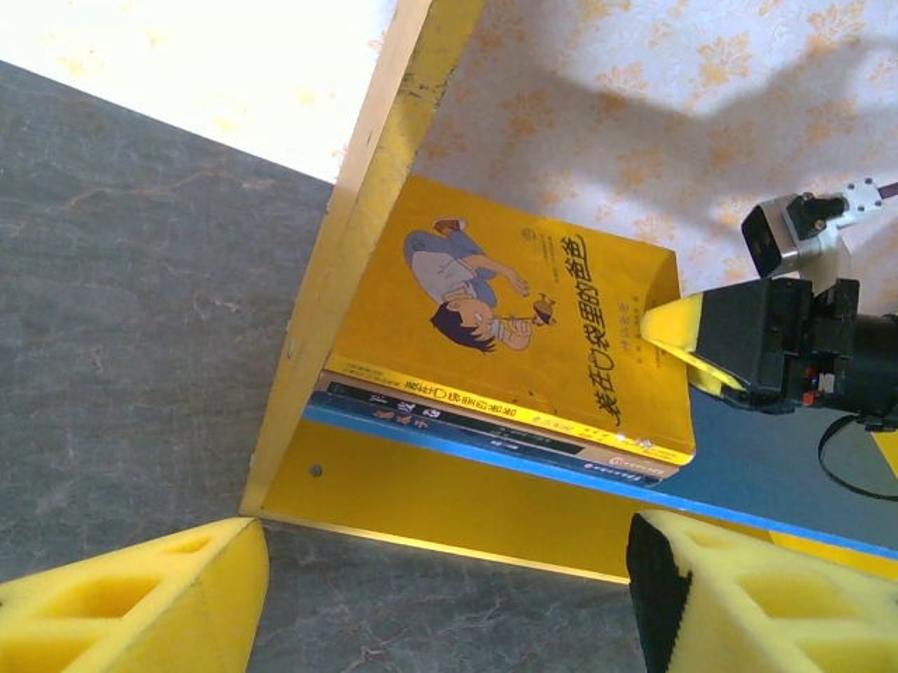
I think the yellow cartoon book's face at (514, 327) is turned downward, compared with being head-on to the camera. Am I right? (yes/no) no
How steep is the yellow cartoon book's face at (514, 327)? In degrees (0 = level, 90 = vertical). 5 degrees
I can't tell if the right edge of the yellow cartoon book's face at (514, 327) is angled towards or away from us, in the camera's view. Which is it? away
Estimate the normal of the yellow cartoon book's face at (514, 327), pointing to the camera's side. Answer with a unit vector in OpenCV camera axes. x=0.40, y=-0.53, z=-0.74
